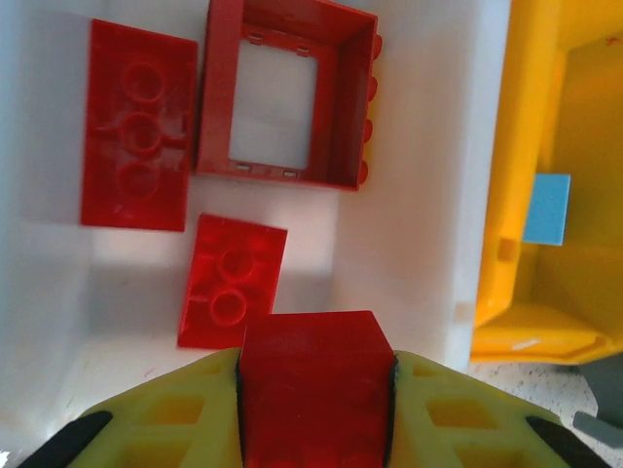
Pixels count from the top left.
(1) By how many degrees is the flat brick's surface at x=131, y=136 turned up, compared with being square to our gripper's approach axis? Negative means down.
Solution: 21
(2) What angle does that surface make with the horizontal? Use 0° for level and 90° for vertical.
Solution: 1°
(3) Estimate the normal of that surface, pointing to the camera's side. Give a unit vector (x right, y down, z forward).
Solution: x=0.34, y=0.10, z=-0.93
